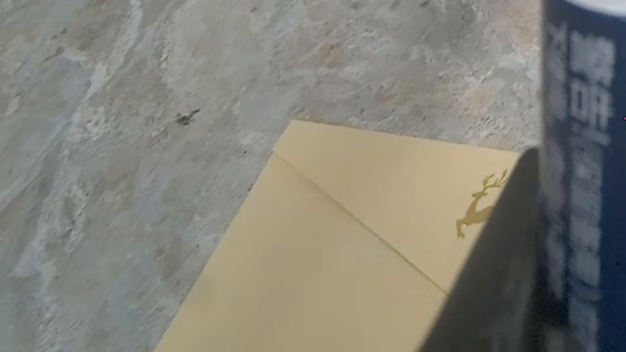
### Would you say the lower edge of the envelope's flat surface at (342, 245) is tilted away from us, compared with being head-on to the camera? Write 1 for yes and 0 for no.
0

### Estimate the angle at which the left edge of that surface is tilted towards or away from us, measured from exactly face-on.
23 degrees away

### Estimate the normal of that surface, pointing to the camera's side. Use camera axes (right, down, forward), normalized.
(-0.38, -0.49, -0.78)

